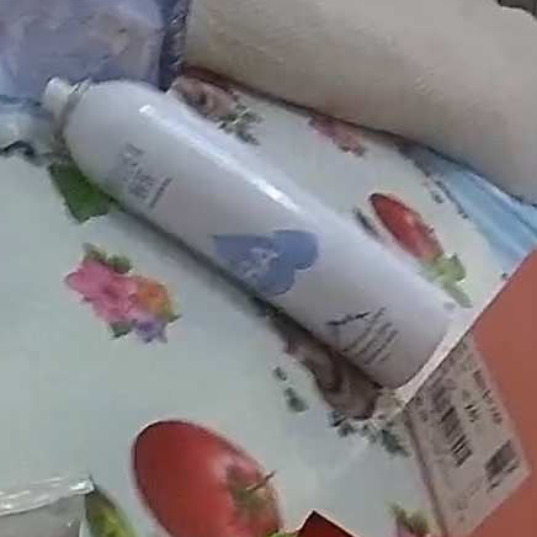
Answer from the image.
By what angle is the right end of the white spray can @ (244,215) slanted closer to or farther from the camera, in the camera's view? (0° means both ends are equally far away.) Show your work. Ends: right (432,356); left (45,88)
Axis, left to right (right, down, forward): x=0.82, y=0.57, z=0.09
Result: Farther by 2 degrees.
